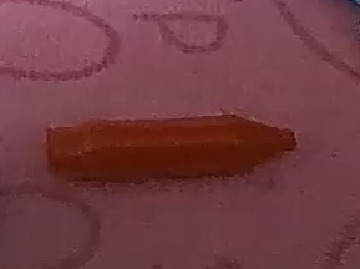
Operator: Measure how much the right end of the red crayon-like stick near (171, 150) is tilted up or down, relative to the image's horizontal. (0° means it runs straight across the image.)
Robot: Up by 3 degrees.
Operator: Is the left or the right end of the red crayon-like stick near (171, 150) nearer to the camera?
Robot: The left end.
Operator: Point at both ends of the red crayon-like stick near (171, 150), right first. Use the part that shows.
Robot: (297, 142) and (45, 154)
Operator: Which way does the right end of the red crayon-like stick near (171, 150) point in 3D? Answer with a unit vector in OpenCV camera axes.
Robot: x=0.98, y=-0.05, z=0.17
